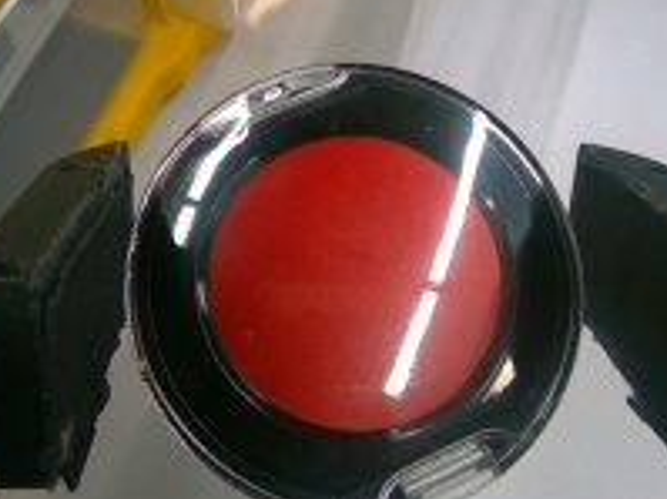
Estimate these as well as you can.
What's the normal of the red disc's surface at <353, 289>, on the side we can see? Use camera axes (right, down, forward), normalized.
[0.05, -0.18, -0.98]
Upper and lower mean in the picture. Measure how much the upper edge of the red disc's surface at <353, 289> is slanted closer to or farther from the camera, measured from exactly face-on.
7° farther from the camera.
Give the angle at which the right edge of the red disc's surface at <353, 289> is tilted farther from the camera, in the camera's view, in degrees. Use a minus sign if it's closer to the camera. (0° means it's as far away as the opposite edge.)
4
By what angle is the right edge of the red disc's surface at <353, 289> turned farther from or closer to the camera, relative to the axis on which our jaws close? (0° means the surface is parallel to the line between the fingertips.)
1° closer to the camera.
